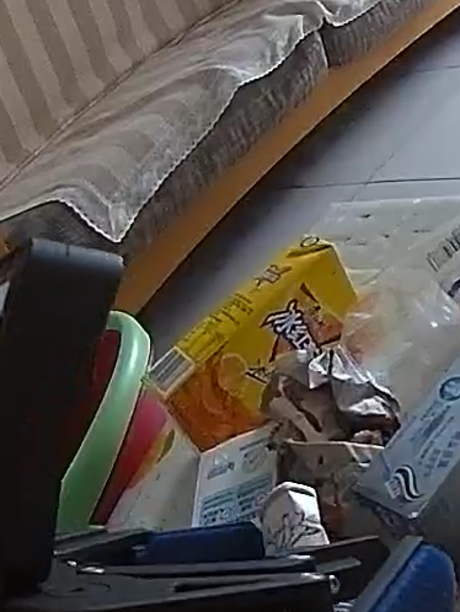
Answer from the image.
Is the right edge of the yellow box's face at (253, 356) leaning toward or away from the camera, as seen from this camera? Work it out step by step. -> Normal (right, down, forward): (0.43, 0.23, -0.87)
Result: Away from the camera
